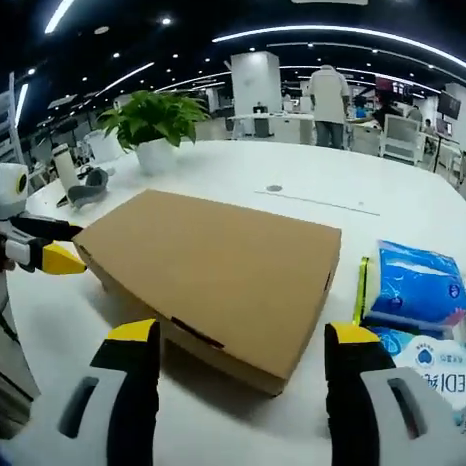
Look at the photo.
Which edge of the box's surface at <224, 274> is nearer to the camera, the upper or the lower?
The lower edge.
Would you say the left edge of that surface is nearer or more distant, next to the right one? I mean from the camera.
More distant.
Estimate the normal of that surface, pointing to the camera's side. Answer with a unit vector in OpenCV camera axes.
(-0.12, -0.81, -0.58)
